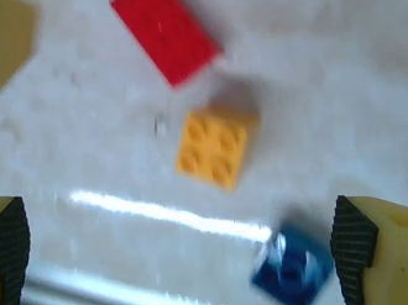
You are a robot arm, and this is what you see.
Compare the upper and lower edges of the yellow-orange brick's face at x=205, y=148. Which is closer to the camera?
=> Upper.
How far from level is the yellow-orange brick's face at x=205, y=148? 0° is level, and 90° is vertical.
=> 3 degrees.
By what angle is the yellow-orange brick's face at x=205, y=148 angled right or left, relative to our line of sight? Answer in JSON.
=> {"direction": "left", "degrees": 17}
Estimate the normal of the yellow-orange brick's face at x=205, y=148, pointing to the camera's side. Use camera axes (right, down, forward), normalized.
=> (-0.30, 0.17, -0.94)
